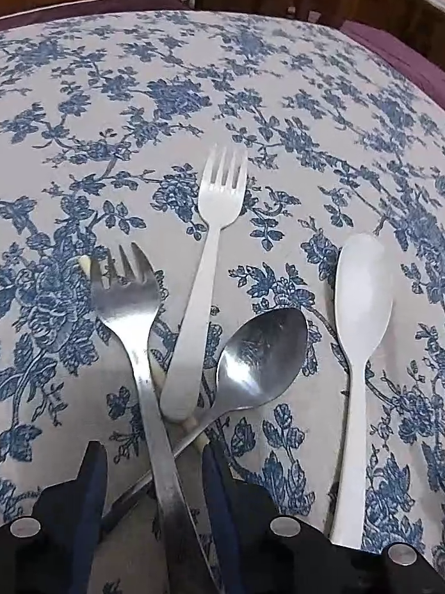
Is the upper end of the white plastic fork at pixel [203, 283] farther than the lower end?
Yes.
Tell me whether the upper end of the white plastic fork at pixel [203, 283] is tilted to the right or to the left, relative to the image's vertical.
To the right.
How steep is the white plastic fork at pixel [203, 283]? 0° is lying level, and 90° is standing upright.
2 degrees.
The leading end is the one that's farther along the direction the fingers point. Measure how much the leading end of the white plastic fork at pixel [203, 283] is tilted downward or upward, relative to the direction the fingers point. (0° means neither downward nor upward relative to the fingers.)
47 degrees upward.
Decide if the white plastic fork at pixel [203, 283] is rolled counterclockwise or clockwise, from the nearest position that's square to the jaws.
Clockwise.
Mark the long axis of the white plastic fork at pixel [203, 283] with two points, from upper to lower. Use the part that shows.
[229, 145] and [175, 422]
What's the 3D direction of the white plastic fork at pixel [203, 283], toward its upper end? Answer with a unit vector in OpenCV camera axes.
[0.13, -0.79, 0.60]
